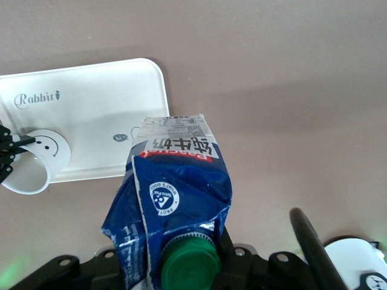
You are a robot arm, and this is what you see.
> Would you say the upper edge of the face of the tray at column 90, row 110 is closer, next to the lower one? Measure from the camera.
Yes
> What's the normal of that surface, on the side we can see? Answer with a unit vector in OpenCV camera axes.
[0.01, 0.44, -0.90]
